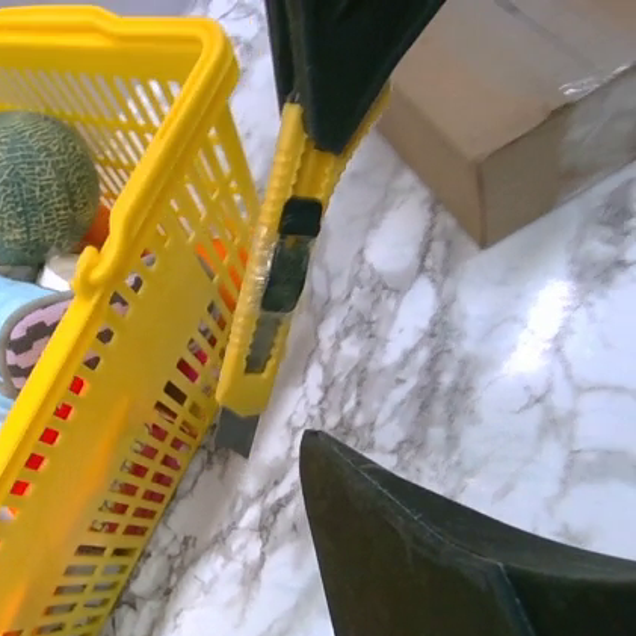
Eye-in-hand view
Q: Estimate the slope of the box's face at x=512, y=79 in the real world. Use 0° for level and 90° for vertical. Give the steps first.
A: Normal (right, down, forward): [-0.25, -0.41, -0.88]
Up: [-0.24, -0.42, -0.88]
Result: 1°.
